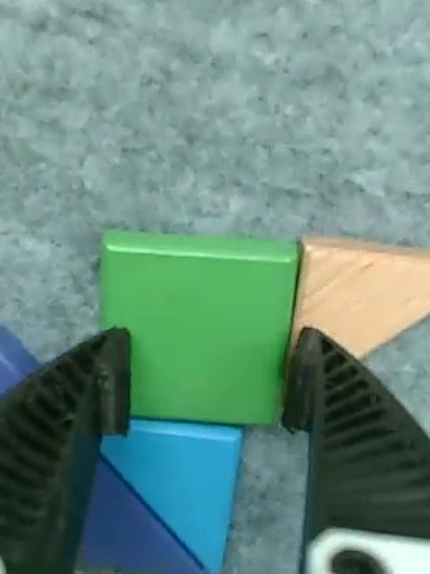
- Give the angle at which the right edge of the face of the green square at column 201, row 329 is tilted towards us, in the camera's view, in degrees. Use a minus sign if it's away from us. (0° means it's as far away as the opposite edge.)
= -1
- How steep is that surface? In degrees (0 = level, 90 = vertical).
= 2°.
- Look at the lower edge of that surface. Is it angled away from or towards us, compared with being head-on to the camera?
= Away.
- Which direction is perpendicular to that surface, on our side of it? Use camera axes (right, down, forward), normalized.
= [0.04, 0.37, -0.93]
